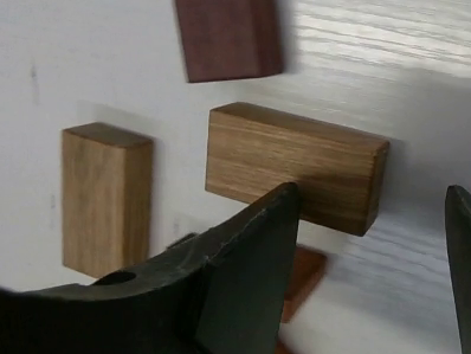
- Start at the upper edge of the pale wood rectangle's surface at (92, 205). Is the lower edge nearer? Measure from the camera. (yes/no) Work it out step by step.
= Normal (right, down, forward): (-0.54, 0.29, -0.79)
Result: no
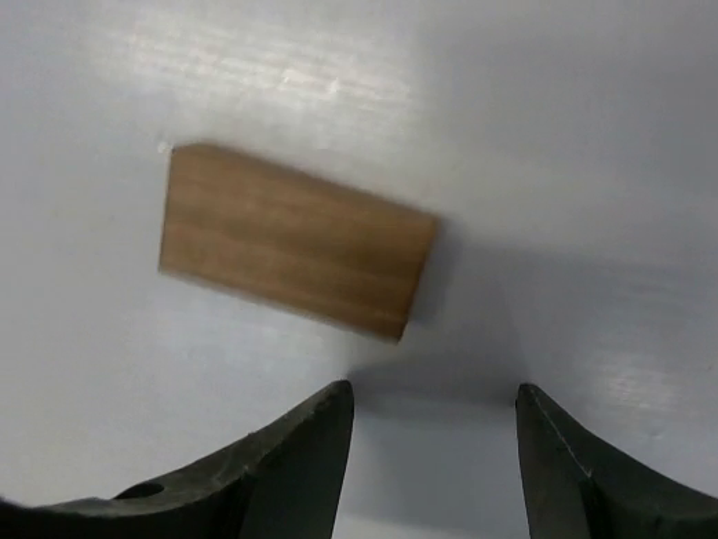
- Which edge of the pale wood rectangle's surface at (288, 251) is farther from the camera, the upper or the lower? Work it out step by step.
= Normal (right, down, forward): (-0.19, 0.28, -0.94)
Result: lower
